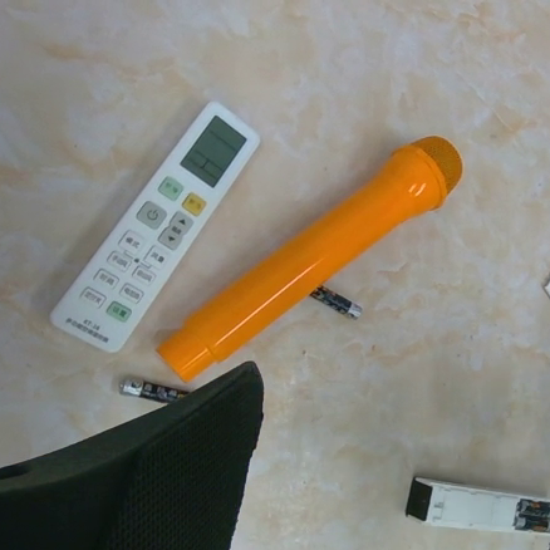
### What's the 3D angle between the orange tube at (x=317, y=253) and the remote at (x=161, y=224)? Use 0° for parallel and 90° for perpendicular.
23 deg

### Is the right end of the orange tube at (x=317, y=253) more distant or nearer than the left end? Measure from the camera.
More distant

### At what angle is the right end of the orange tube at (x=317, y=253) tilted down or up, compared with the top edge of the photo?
Up by 36 deg

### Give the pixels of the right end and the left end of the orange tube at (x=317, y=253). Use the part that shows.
(x=456, y=151) and (x=169, y=363)

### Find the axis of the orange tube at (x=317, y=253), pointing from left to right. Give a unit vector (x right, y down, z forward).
(0.77, -0.58, 0.26)

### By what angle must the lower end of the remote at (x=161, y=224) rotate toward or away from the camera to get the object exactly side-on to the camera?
Turn it away from the camera by 15 deg

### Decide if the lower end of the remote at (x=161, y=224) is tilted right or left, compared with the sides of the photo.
Left

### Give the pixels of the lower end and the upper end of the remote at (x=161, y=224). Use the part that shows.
(x=83, y=340) and (x=234, y=115)

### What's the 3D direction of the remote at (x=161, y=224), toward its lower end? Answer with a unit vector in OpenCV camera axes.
(-0.46, 0.85, -0.26)

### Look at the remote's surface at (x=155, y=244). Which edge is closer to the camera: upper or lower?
Lower

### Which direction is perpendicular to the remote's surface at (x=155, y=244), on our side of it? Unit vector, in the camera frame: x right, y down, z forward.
(0.33, -0.10, -0.94)

